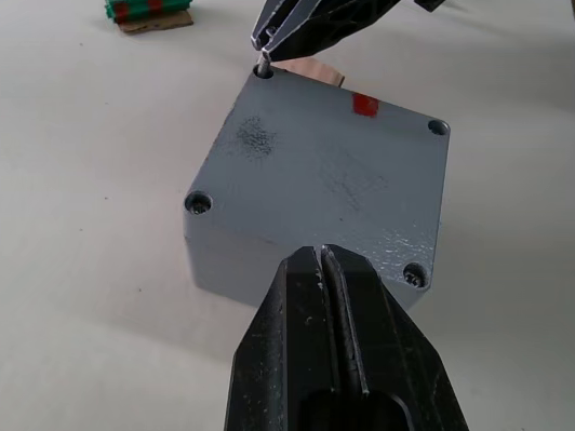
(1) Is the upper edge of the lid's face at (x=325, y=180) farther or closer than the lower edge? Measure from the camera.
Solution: Farther
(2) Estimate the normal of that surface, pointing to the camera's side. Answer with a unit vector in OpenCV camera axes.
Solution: x=0.16, y=-0.50, z=-0.85
